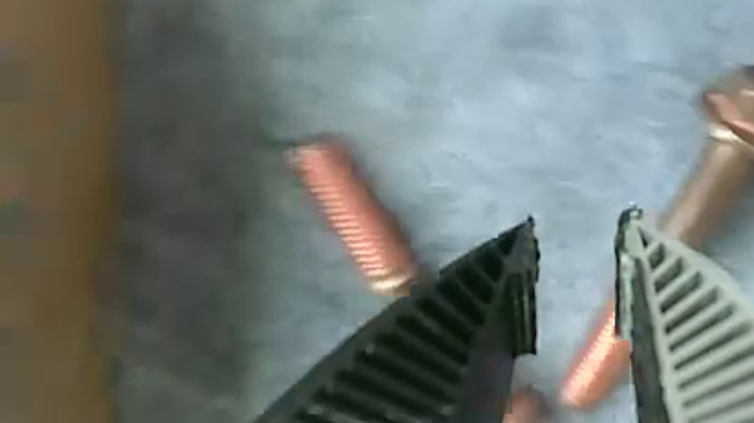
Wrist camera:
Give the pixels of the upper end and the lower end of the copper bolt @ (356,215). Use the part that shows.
(305,139) and (406,290)
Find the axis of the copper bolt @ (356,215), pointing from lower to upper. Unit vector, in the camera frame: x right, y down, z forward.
[-0.55, -0.83, -0.05]
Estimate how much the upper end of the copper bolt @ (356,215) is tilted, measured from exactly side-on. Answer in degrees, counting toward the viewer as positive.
2
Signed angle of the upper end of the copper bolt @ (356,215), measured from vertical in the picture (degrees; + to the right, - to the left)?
-34
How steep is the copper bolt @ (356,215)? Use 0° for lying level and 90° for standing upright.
7°
